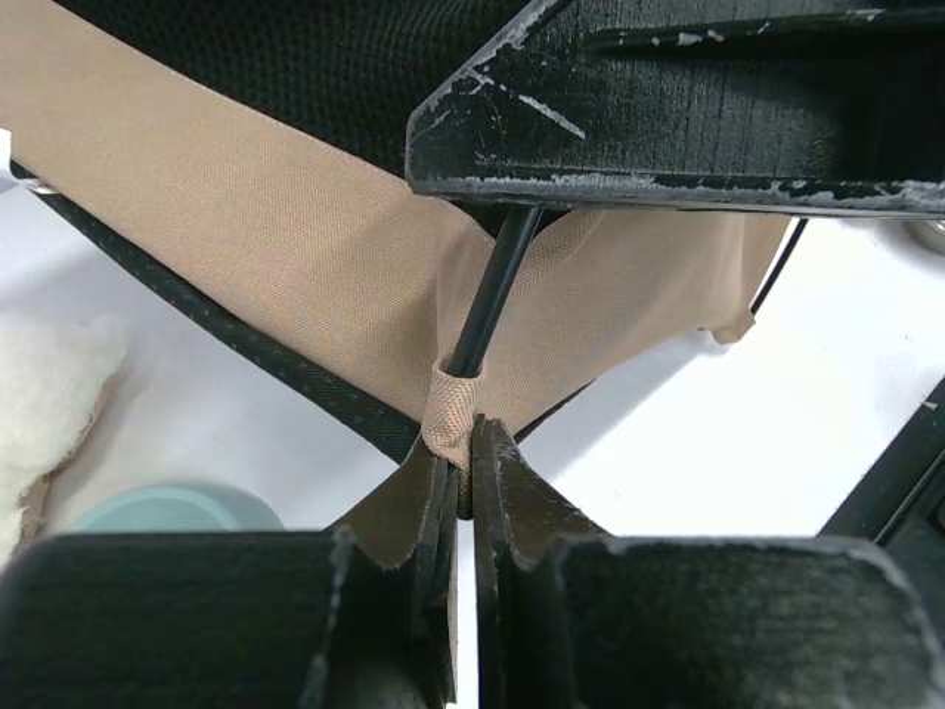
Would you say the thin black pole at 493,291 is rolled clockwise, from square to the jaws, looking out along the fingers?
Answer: yes
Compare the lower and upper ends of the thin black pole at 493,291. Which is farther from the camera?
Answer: the lower end
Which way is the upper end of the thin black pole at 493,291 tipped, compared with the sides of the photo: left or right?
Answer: right
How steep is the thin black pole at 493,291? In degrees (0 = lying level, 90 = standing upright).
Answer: 43°
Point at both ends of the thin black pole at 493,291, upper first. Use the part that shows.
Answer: 528,201 and 460,378
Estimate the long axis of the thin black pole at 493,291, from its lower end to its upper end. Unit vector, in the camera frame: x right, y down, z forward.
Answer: x=0.34, y=-0.89, z=-0.31
